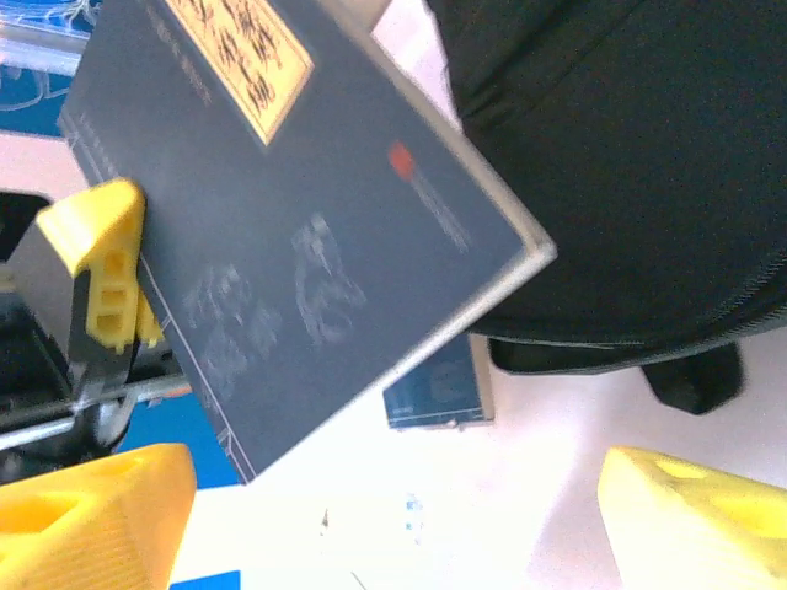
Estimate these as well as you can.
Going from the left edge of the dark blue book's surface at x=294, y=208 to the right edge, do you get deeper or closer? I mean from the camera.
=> Closer.
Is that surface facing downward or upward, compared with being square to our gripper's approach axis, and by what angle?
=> 19° upward.
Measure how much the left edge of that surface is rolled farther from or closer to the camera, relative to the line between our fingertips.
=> 35° farther from the camera.
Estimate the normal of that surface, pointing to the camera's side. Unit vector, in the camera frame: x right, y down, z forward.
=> x=-0.58, y=0.10, z=-0.81
